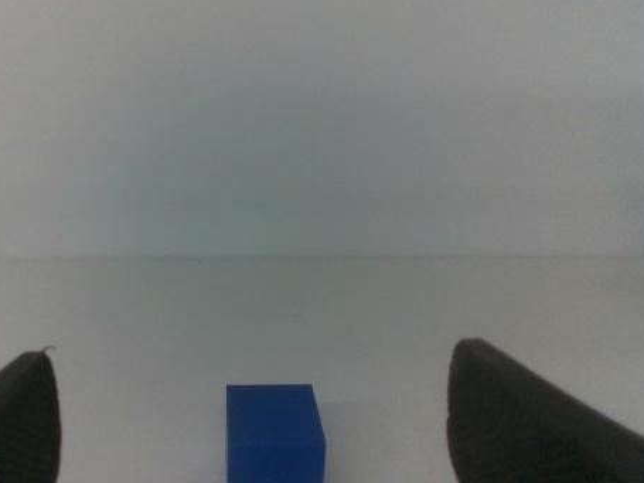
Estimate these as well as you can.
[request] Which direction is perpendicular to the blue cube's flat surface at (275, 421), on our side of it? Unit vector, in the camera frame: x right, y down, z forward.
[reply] (0.05, -0.90, -0.43)
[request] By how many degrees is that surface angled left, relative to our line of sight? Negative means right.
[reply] -2
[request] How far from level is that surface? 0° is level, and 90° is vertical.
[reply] 2 deg
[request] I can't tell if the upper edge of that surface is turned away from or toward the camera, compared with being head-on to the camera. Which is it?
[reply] away
